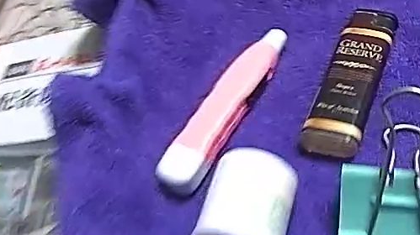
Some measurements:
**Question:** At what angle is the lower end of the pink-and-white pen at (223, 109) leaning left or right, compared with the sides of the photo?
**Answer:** Left by 35°.

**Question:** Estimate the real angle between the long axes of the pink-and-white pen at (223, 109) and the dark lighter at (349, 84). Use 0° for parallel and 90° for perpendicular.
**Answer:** 8°.

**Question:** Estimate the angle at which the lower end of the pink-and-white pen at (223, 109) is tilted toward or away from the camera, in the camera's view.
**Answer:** Toward the camera by 31°.

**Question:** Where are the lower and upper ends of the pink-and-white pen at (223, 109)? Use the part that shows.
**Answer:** (169, 190) and (281, 29)

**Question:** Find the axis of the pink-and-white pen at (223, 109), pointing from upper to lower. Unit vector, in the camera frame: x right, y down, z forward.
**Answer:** (-0.52, 0.71, -0.47)

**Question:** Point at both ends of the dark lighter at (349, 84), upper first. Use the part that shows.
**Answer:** (376, 8) and (324, 160)

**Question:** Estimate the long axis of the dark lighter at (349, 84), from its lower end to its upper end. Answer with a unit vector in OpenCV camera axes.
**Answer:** (0.39, -0.76, 0.52)

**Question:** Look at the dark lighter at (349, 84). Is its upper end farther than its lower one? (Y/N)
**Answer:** Y

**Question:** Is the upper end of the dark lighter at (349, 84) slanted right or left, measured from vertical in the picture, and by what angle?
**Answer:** Right by 19°.

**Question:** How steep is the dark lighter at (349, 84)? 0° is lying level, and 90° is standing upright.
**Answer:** 1°.

